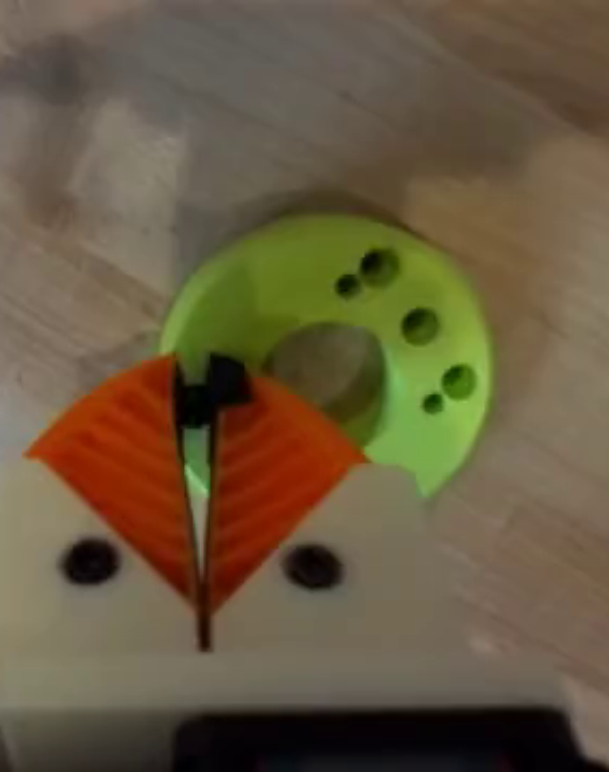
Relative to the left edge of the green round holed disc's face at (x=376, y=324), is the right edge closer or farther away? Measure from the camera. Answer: farther away
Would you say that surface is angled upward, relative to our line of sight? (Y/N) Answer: N
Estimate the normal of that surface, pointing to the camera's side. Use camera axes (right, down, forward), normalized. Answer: [0.18, 0.29, -0.94]
